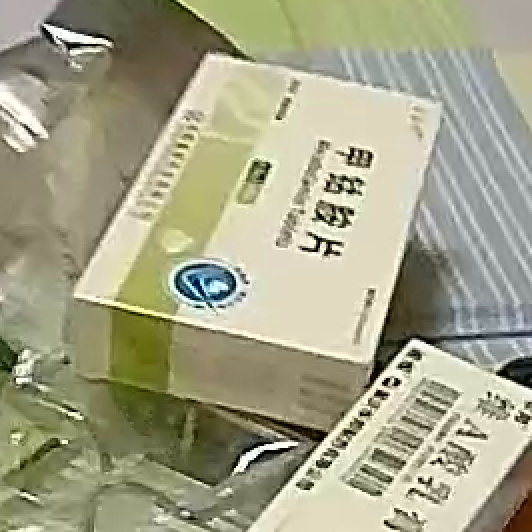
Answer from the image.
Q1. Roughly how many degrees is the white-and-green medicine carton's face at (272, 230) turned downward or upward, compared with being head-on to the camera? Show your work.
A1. Normal (right, down, forward): [0.10, -0.78, -0.61]
Result: 53 degrees up

